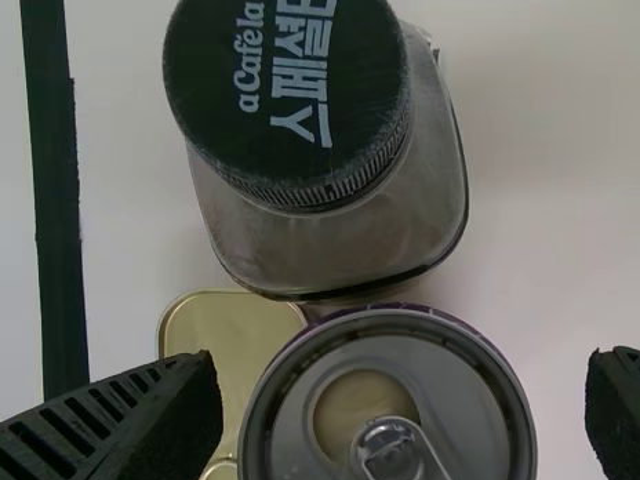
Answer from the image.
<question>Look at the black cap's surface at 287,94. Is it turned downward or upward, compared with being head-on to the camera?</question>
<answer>Upward.</answer>
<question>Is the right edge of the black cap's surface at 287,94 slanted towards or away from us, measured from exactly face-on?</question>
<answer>Towards us.</answer>
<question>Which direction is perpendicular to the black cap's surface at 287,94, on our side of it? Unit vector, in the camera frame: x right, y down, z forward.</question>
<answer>x=-0.17, y=-0.11, z=-0.98</answer>
